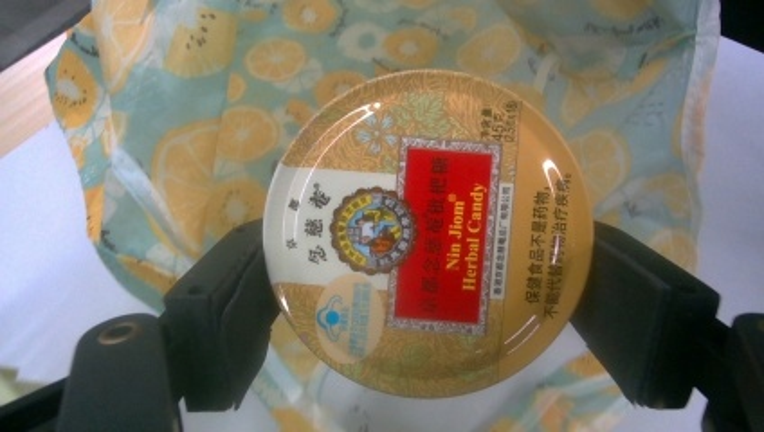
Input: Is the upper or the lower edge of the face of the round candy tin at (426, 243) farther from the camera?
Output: lower
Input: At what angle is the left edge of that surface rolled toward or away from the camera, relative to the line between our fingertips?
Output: toward by 2 degrees
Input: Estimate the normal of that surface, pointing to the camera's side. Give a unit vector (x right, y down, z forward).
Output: x=0.04, y=0.08, z=-1.00
